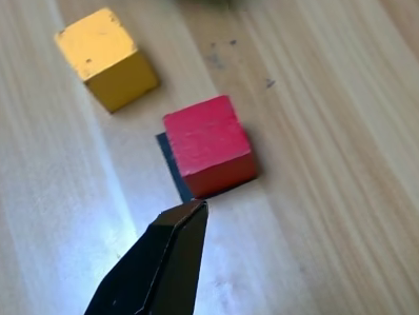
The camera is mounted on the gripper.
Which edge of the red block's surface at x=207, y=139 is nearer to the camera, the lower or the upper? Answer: the lower edge
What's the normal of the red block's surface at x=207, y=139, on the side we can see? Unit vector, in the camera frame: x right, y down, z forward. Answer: (-0.12, -0.36, -0.92)
